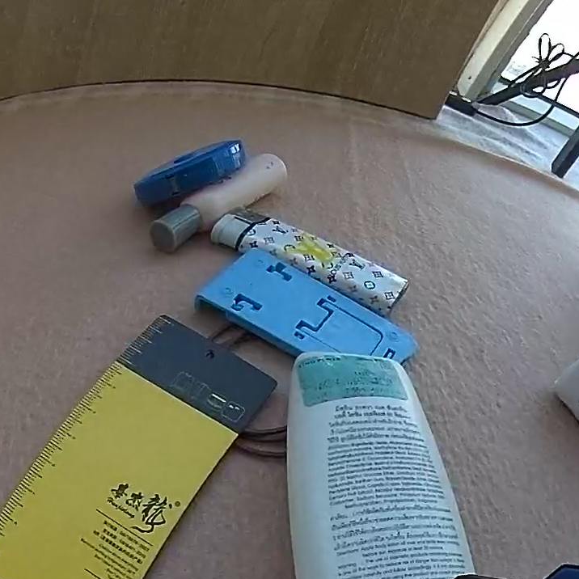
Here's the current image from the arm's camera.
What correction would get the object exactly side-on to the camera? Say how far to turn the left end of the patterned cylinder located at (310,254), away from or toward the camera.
Turn it 15° toward the camera
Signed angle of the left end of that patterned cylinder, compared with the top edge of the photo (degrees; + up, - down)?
25
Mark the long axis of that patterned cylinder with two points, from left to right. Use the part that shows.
(219,215) and (399,299)
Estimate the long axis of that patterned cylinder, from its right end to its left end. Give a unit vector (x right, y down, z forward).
[-0.86, -0.45, 0.25]
